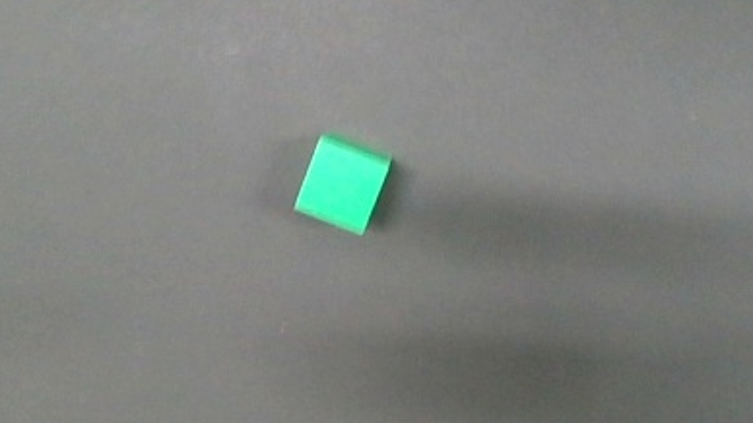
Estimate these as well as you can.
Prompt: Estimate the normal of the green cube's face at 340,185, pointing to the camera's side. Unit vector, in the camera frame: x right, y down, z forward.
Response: [-0.09, 0.15, -0.98]

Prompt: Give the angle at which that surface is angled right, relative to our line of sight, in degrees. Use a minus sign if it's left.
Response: -8

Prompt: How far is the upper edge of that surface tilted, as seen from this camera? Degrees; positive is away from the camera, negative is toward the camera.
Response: -7

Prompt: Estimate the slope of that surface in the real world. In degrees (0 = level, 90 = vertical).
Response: 3°

